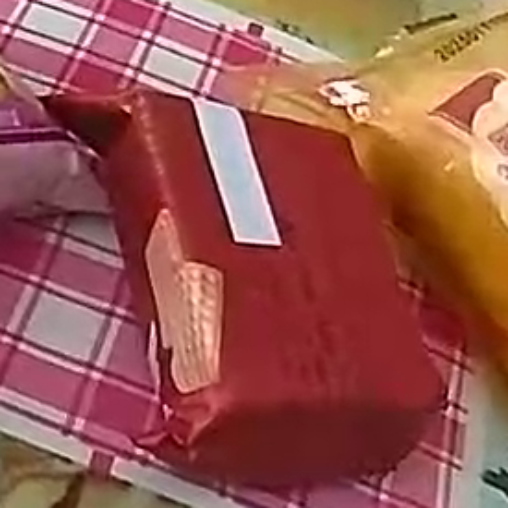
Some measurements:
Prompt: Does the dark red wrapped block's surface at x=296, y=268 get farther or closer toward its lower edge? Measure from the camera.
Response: Closer

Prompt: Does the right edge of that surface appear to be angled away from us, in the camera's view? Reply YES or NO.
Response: YES

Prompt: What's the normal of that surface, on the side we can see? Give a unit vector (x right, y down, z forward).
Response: [0.40, -0.57, -0.72]

